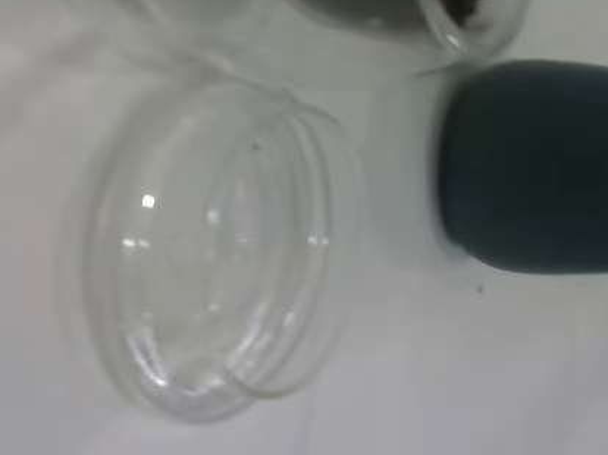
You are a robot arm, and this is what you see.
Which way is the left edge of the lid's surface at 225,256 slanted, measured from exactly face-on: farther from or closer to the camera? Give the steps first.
Normal (right, down, forward): (0.85, 0.10, -0.52)
Result: Closer.

